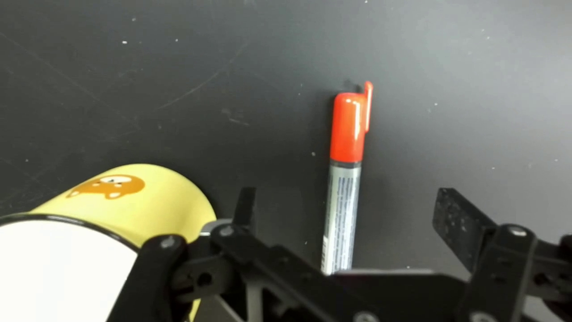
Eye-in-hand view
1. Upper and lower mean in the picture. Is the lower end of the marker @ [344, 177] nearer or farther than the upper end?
farther
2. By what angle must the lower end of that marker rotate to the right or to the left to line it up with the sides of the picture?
turn it right by 5 degrees
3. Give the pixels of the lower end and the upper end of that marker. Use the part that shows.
[335, 275] and [352, 81]
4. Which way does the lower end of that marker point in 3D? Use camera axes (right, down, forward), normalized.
x=-0.03, y=0.95, z=0.30
